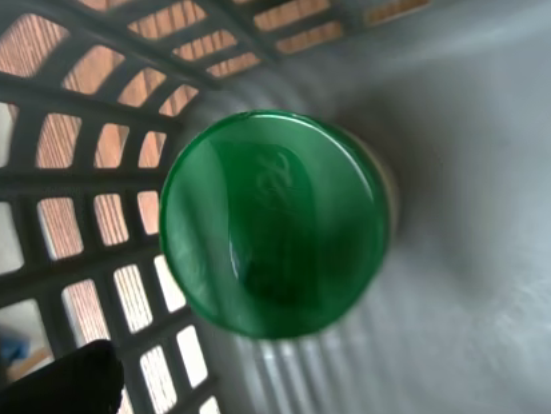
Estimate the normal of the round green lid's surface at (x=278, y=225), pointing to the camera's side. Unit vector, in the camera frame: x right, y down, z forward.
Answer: [-0.31, 0.11, -0.94]
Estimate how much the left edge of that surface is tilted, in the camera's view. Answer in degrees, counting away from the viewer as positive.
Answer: 18
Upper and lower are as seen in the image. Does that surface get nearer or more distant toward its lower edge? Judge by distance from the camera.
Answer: more distant
